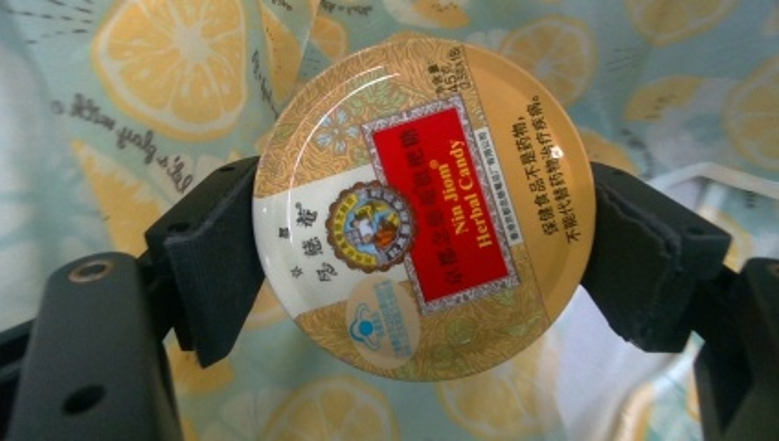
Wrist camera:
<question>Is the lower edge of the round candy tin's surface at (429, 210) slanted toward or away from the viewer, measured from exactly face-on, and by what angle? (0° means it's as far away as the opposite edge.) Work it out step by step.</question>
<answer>Normal (right, down, forward): [0.01, 0.02, -1.00]
Result: 0°</answer>
